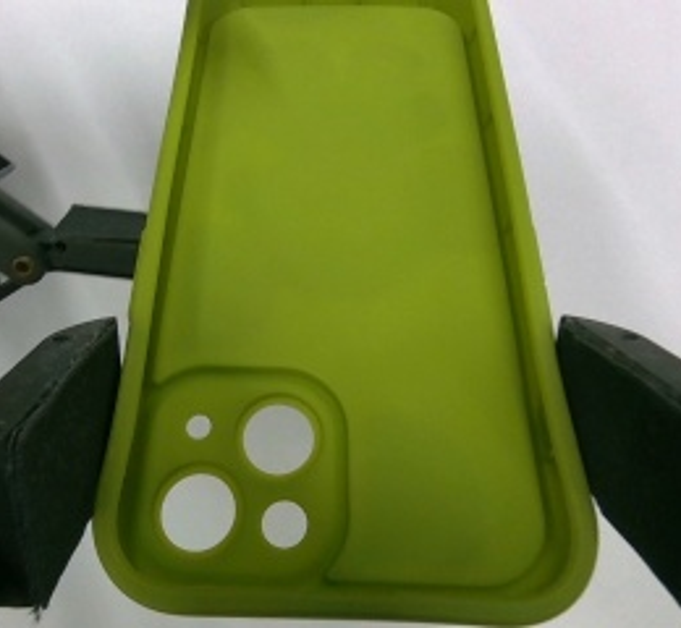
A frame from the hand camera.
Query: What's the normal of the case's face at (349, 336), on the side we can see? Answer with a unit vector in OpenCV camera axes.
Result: x=0.10, y=-0.41, z=-0.91
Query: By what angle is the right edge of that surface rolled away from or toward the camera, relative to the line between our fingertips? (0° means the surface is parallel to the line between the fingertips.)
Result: 0°.
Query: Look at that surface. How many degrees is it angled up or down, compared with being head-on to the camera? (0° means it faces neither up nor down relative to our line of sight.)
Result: Up by 22°.
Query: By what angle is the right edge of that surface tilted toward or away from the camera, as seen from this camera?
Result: Away by 7°.
